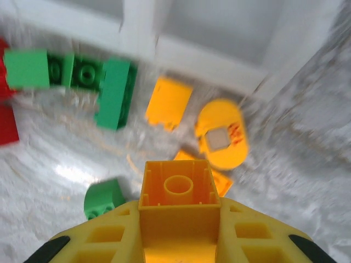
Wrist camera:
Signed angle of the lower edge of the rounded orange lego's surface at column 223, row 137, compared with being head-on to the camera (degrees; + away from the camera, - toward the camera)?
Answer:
11
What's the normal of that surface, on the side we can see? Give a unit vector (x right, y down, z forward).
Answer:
x=-0.07, y=0.16, z=-0.99
